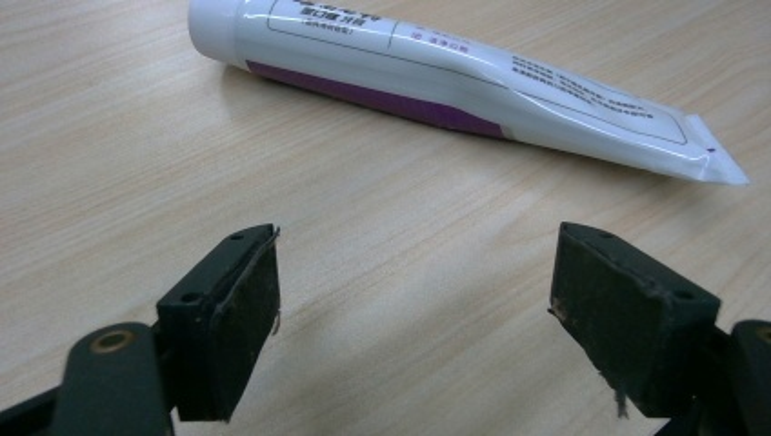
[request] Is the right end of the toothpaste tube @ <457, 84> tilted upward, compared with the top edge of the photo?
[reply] Nope
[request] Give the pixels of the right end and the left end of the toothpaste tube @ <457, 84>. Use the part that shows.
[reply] <758, 163> and <189, 16>
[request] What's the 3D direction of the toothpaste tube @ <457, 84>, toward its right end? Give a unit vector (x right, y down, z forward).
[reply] (0.96, 0.27, -0.07)
